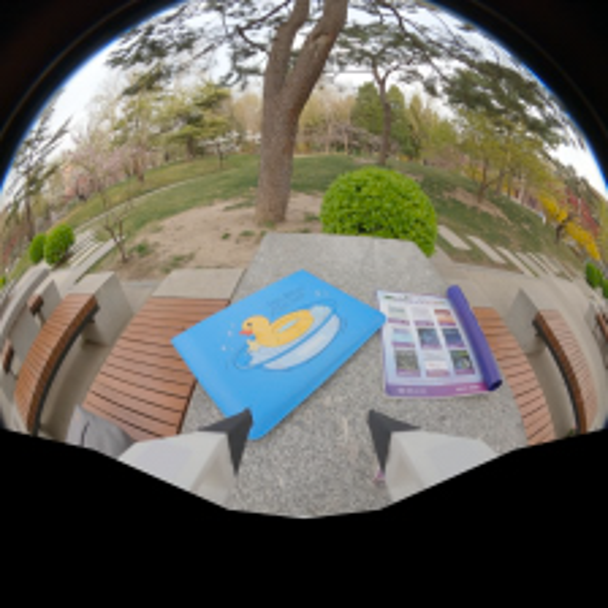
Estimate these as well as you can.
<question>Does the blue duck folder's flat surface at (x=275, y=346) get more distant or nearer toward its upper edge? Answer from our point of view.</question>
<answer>More distant.</answer>
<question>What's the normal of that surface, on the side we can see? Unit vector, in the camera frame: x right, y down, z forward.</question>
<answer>[0.04, -0.76, -0.65]</answer>
